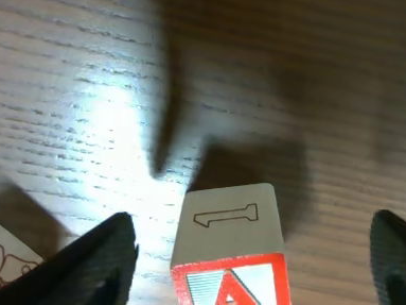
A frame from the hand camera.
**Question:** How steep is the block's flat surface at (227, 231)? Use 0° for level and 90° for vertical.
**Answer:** 87°.

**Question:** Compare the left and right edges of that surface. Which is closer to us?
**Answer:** The right edge.

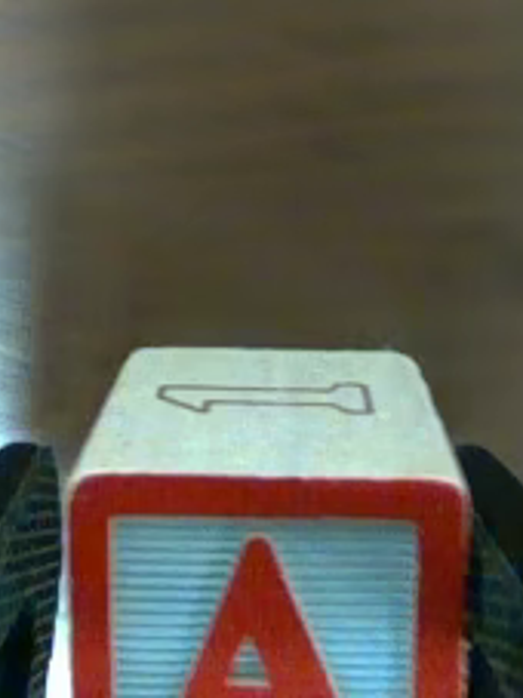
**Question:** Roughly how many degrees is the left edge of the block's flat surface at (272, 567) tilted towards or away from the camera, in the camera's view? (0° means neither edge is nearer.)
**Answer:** 0°.

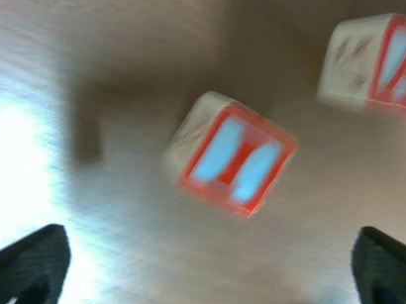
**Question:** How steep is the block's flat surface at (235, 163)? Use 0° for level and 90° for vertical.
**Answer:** 2°.

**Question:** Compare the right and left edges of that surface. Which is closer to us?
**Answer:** The left edge.

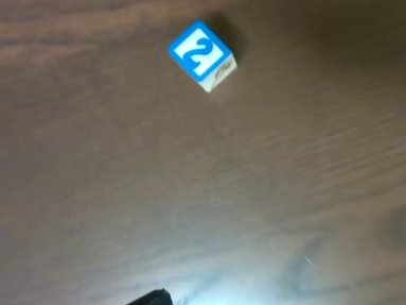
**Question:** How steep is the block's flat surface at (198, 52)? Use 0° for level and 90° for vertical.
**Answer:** 2°.

